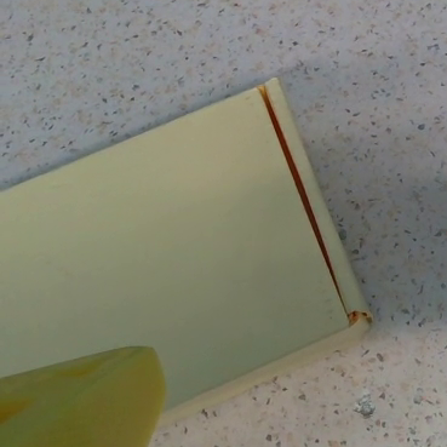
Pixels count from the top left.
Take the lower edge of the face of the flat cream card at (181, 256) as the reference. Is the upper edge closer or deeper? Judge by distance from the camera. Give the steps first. Normal (right, down, forward): [-0.37, -0.27, -0.89]
Result: deeper
